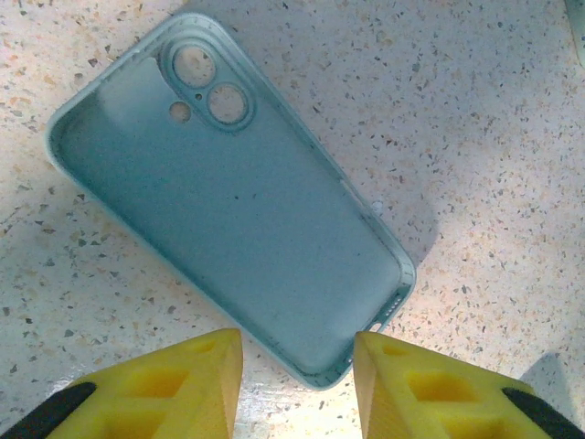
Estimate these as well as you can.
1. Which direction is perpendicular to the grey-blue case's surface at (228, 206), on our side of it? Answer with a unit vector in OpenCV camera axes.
(0.37, 0.07, -0.93)
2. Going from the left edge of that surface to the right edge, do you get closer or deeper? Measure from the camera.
deeper
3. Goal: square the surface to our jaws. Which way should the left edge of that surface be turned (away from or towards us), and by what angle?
turn it away from us by 23 deg
